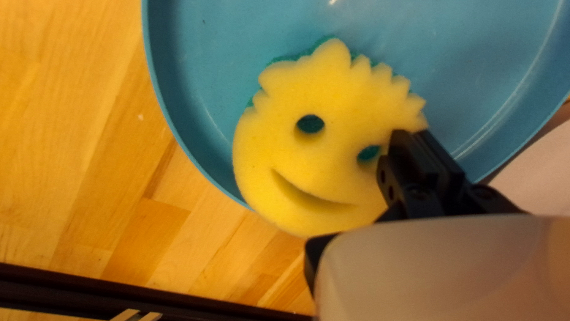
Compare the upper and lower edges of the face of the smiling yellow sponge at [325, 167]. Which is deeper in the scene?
The lower edge
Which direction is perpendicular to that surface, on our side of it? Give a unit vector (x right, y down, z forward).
(0.02, 0.41, -0.91)
